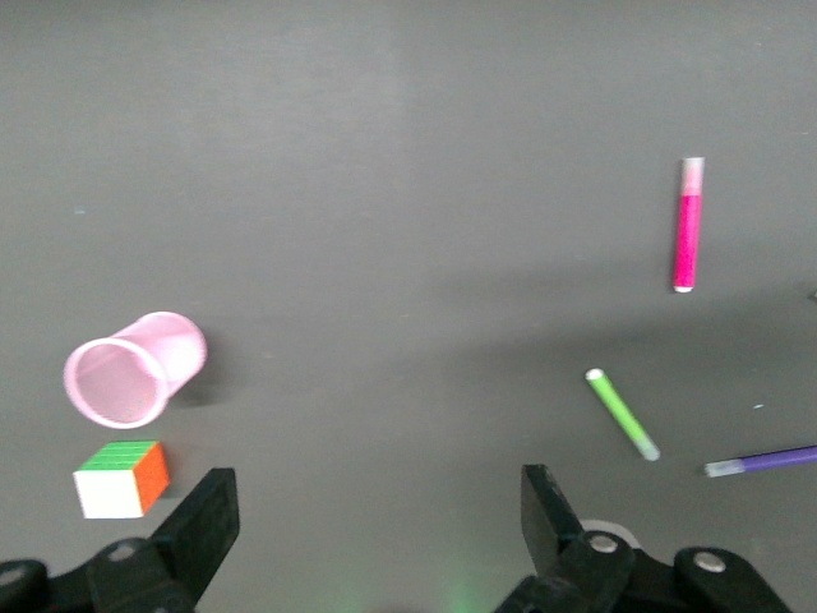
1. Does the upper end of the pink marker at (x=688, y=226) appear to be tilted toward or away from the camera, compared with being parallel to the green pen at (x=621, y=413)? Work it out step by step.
Ends: upper (x=694, y=158); lower (x=683, y=292)
Axis, lower to upper (right, down, forward): [-0.06, -0.97, -0.24]
Other ends: upper (x=590, y=370); lower (x=655, y=460)
Other axis, lower to upper: [-0.61, -0.77, -0.19]
Result: away from the camera
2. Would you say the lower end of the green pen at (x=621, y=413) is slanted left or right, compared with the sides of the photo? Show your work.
Ends: lower (x=655, y=460); upper (x=590, y=370)
Result: right
